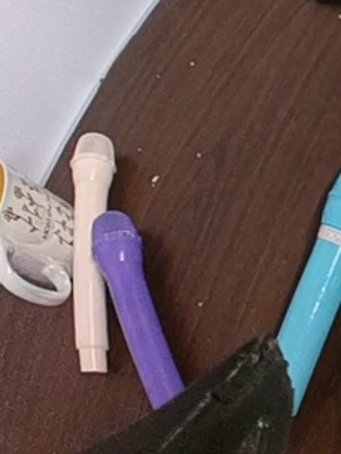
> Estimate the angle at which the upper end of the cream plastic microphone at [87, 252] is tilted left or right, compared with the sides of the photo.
1° right.
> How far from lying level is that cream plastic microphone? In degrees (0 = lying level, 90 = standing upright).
4°.
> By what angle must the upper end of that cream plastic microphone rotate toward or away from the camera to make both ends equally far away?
Turn it 18° toward the camera.
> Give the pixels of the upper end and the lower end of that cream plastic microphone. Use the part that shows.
[95, 133] and [92, 372]
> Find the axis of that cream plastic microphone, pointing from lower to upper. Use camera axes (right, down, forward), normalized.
x=-0.01, y=-0.94, z=0.35
